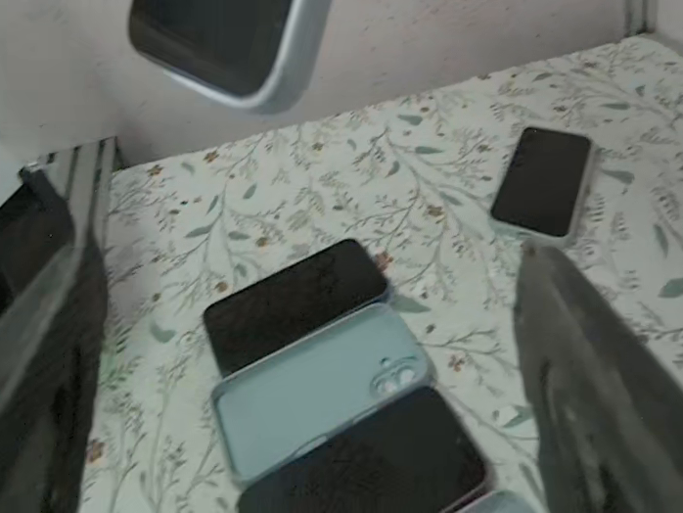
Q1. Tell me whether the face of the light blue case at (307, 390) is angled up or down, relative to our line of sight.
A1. Up.

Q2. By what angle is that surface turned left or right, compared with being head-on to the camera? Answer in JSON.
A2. {"direction": "left", "degrees": 11}

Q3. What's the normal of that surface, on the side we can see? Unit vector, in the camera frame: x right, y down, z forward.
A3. x=-0.12, y=-0.75, z=-0.66

